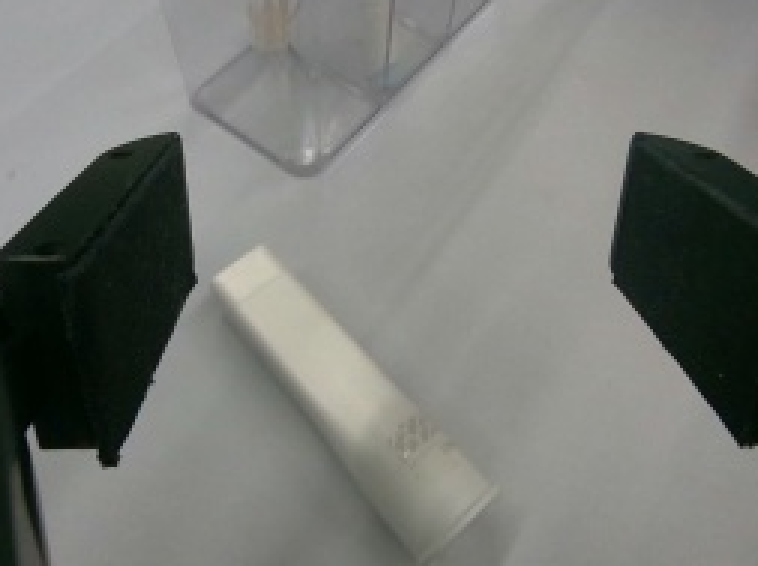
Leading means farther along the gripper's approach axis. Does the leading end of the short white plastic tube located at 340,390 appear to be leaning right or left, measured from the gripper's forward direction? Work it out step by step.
Ends: upper 231,261; lower 460,532
Axis, lower to upper (right, down, forward): [-0.66, -0.68, 0.33]
Fingers: [-0.03, -0.41, 0.91]
Result: Left
